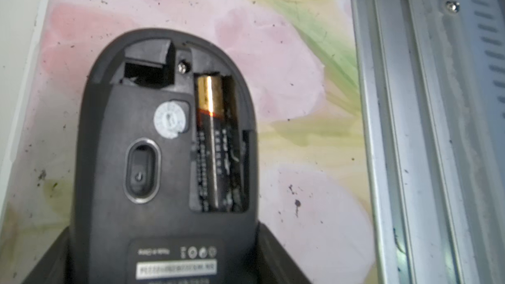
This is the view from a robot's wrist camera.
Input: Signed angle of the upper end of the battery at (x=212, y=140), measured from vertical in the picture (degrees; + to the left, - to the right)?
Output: 3
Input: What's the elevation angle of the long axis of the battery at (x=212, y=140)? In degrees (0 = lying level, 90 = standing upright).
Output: 4°
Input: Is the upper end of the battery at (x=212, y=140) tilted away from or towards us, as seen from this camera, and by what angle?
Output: away by 5°
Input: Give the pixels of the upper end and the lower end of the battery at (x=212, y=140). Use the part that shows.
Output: (x=209, y=74) and (x=216, y=211)
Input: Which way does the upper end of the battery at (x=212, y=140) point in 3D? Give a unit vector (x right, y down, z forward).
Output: (-0.07, -0.99, 0.07)
